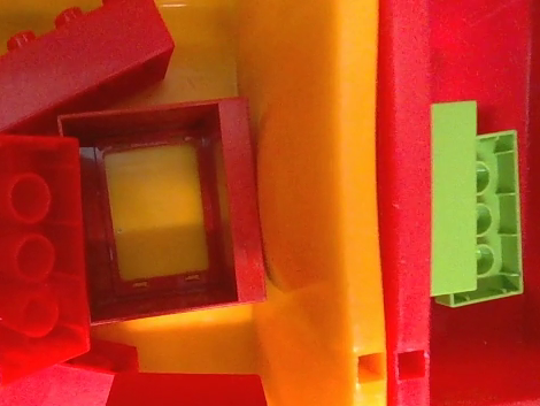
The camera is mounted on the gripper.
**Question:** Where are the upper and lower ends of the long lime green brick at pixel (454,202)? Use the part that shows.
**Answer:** (455,100) and (452,298)

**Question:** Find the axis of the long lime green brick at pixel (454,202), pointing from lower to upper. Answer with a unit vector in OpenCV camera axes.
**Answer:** (-0.06, -1.00, -0.01)

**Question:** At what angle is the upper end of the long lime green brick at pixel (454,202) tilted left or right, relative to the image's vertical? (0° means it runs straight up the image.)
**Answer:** 1 degree right.

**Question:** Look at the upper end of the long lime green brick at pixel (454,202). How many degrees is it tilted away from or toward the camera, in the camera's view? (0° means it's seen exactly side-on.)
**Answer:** 2 degrees toward the camera.

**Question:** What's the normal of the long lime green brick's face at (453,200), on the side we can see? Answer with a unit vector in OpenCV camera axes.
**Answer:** (0.32, -0.01, -0.95)

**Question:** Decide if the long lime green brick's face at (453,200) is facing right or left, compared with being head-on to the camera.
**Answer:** Right.

